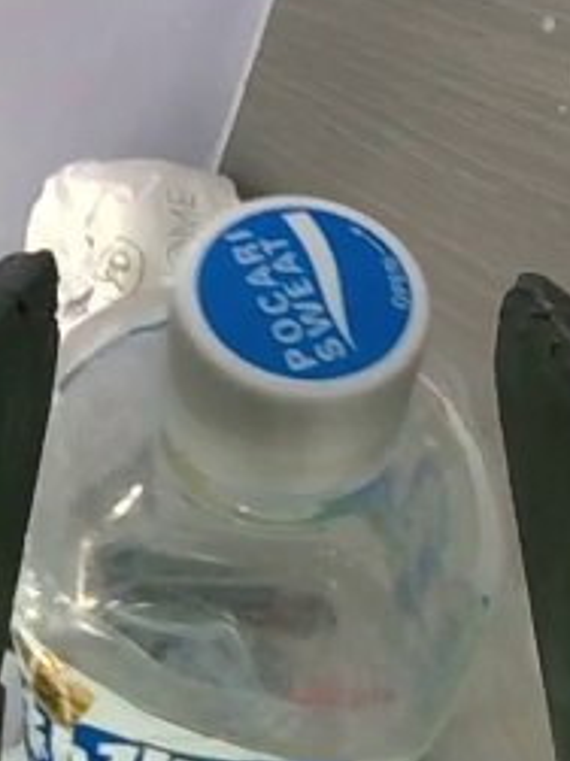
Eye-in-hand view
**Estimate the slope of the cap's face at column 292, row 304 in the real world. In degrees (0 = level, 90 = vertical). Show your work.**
Normal (right, down, forward): (0.11, -0.48, -0.87)
Up: (-0.77, -0.03, -0.64)
Result: 61°.

